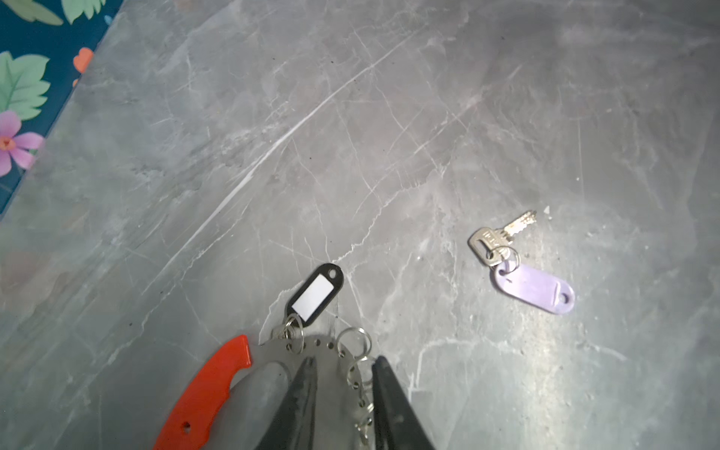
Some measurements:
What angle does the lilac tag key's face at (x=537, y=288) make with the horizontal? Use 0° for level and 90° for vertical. 3°.
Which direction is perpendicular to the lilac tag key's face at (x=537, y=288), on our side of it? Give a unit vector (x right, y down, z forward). x=-0.03, y=-0.29, z=-0.96
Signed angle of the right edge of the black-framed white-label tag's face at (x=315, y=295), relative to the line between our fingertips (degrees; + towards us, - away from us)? 9
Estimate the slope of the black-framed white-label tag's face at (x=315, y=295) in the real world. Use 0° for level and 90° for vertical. 2°.
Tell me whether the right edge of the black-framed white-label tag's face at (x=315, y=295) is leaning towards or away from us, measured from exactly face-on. Towards.
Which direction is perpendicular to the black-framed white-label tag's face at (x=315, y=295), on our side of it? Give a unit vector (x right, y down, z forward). x=-0.09, y=-0.34, z=-0.94
